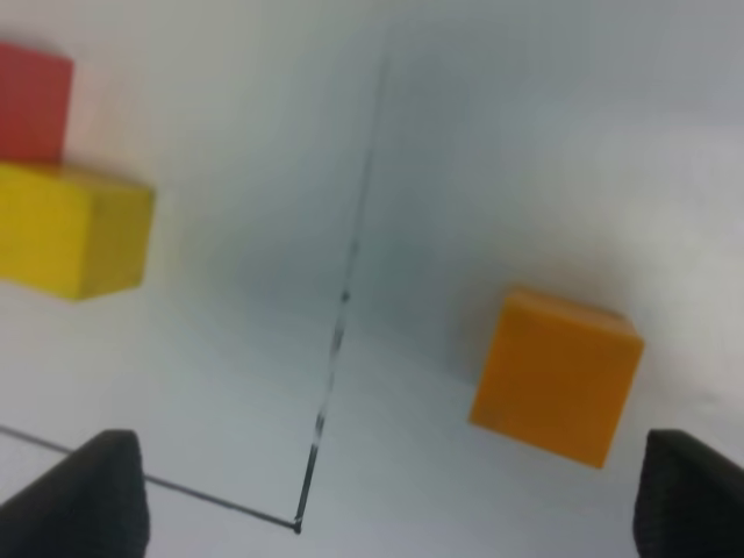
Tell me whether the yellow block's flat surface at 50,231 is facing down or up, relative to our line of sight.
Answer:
Down.
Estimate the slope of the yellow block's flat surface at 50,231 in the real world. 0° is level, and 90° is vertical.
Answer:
3°.
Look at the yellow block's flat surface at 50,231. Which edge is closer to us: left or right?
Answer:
The right edge.
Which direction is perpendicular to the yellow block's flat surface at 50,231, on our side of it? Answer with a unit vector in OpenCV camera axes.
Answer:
[-0.22, 0.19, -0.96]
